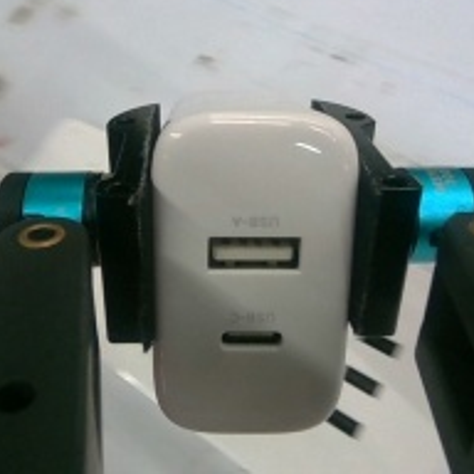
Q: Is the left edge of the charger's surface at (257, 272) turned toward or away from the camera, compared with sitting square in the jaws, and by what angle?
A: away by 2 deg
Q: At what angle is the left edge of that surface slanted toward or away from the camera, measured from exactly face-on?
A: toward by 5 deg
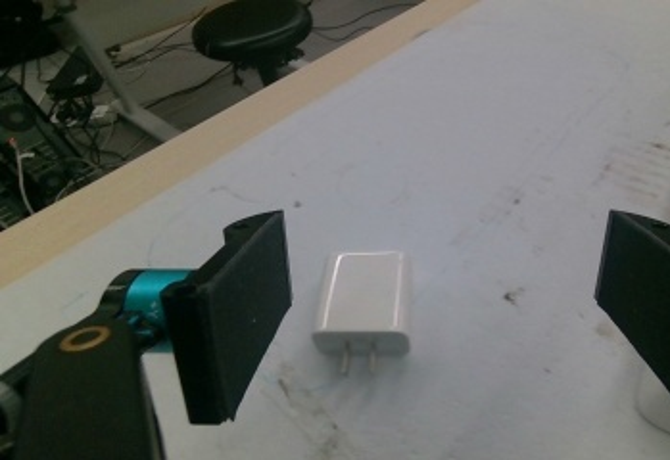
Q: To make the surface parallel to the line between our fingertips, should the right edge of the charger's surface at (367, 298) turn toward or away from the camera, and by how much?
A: turn it away from the camera by 4 deg
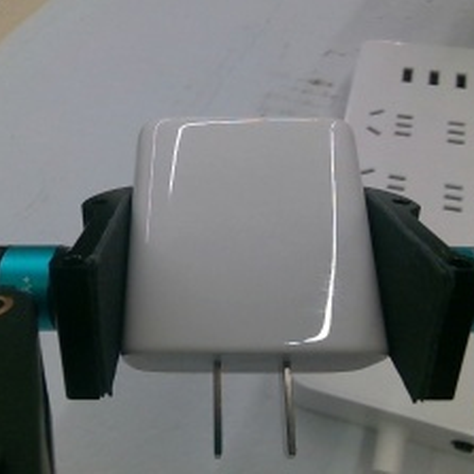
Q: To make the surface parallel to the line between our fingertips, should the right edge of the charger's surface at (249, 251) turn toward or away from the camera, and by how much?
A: turn it away from the camera by 4 deg
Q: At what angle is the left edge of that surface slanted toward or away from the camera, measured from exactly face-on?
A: toward by 1 deg
